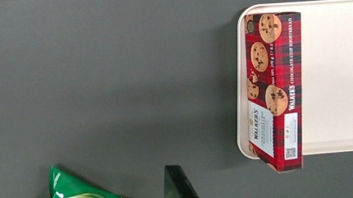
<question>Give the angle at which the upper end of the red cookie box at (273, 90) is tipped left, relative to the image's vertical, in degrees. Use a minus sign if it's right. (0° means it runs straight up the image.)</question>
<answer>1</answer>
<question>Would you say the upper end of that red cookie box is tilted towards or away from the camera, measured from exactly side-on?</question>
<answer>Towards.</answer>
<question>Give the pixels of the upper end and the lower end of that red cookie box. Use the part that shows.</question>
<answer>(272, 13) and (274, 171)</answer>
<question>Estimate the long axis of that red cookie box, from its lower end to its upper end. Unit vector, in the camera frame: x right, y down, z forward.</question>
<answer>x=-0.04, y=-0.97, z=-0.26</answer>
